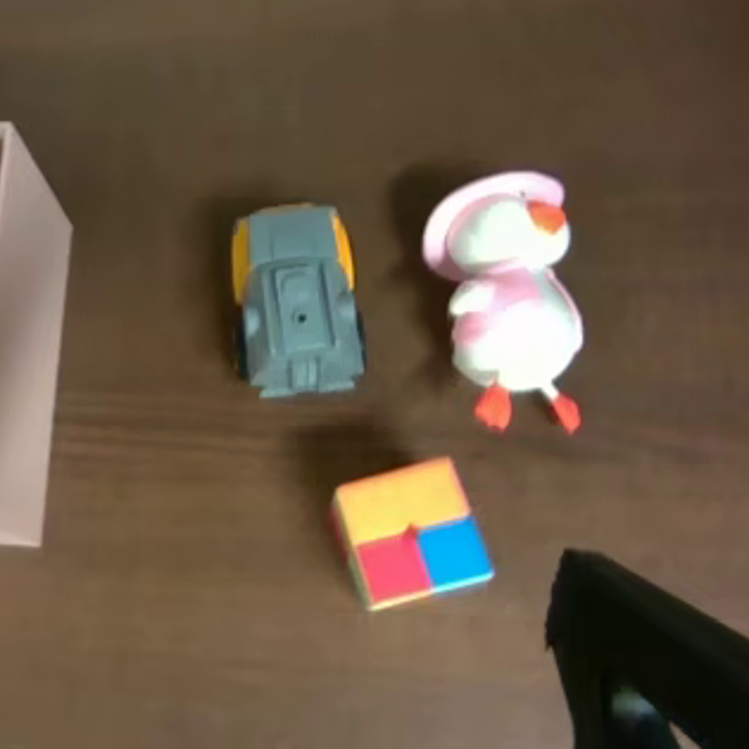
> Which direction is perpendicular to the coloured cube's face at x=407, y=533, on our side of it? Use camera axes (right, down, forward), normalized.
[0.08, -0.28, -0.96]
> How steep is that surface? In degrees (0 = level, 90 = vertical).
2°
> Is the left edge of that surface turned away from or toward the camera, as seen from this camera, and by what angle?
Toward the camera by 7°
